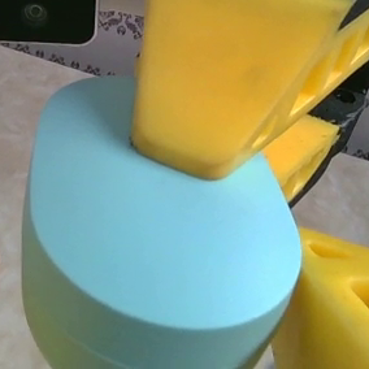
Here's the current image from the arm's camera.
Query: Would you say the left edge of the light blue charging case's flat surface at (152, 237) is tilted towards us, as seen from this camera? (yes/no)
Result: yes
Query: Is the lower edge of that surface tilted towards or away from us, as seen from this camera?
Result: towards
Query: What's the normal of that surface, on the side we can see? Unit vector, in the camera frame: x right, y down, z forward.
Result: (0.23, -0.72, -0.65)
